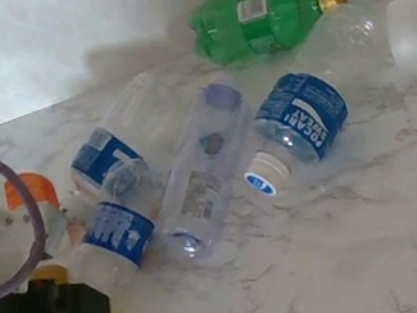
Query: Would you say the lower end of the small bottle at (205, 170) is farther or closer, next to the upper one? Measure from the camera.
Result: Closer
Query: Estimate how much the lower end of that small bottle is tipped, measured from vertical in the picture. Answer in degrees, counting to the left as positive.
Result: 14
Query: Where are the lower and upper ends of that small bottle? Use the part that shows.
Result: (183, 255) and (227, 79)
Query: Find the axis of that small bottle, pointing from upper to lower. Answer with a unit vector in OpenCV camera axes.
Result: [-0.21, 0.80, -0.56]
